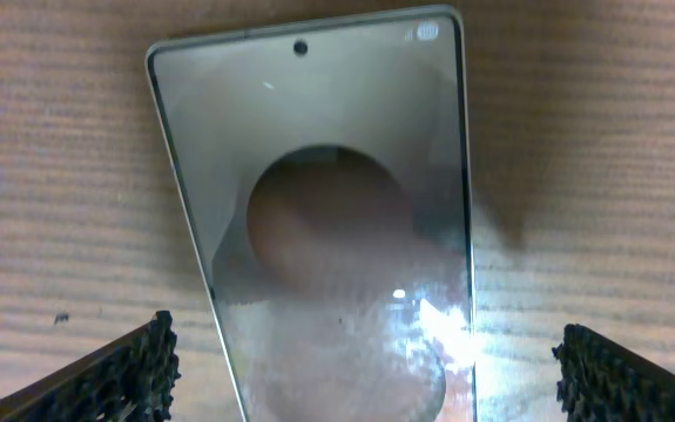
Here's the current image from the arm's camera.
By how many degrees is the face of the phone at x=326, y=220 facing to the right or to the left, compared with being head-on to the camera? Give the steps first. Normal (right, down, forward): [-0.08, 0.31, -0.95]
Result: Left by 6 deg
